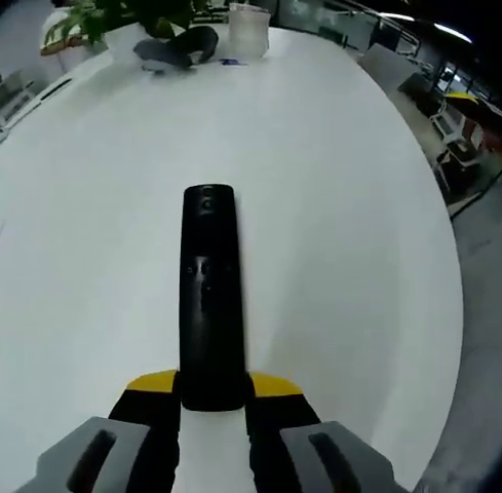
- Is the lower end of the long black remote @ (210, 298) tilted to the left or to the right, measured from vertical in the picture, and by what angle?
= 0 degrees.
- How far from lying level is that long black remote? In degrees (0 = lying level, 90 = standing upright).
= 1 degree.
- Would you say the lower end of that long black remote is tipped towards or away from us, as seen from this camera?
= Towards us.
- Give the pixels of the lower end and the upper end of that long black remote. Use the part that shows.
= (211, 411) and (211, 185)
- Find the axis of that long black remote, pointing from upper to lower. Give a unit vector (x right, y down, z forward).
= (0.06, 0.92, -0.38)
